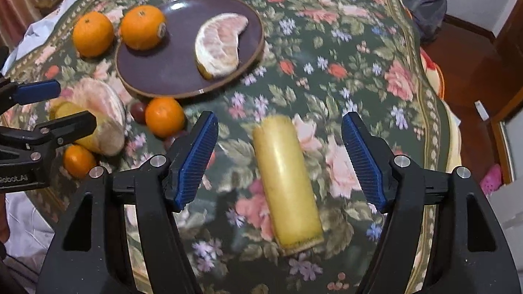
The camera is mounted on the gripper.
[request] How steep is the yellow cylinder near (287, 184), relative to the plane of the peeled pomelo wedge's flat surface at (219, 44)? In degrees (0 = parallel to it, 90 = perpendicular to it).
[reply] 4 degrees
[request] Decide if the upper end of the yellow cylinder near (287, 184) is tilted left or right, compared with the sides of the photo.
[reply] Left
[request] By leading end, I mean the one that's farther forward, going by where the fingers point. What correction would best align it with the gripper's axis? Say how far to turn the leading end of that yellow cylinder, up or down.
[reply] Turn it down by 35 degrees
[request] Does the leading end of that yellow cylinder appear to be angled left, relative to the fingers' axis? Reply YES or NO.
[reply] YES
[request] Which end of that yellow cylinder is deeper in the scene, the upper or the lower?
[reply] Upper
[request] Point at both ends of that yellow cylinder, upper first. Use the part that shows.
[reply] (270, 116) and (304, 251)
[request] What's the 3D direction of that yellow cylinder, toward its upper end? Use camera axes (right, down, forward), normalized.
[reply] (-0.18, -0.93, 0.32)
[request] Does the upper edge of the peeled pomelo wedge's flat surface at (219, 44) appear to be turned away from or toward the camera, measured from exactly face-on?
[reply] Away
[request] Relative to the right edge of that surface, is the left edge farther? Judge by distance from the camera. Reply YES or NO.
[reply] NO
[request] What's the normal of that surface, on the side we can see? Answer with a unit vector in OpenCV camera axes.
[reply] (0.20, -0.42, -0.89)
